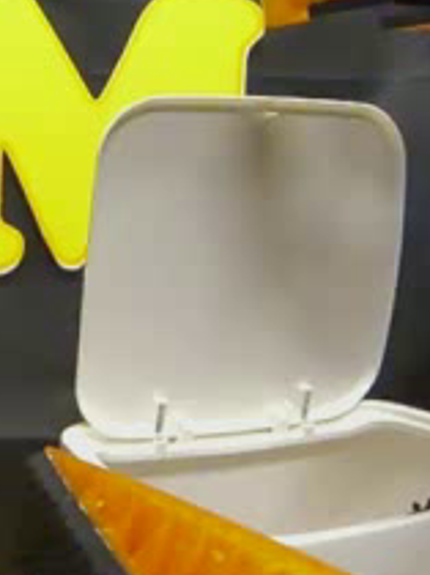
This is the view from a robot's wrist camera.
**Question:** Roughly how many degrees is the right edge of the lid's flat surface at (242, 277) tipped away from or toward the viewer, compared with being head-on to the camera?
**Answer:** 26 degrees away from the viewer

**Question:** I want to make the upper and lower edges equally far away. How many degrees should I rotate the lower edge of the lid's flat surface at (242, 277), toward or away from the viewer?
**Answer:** turn it 11 degrees toward the viewer

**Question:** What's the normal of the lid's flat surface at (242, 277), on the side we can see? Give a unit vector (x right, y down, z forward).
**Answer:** [0.40, 0.18, -0.90]

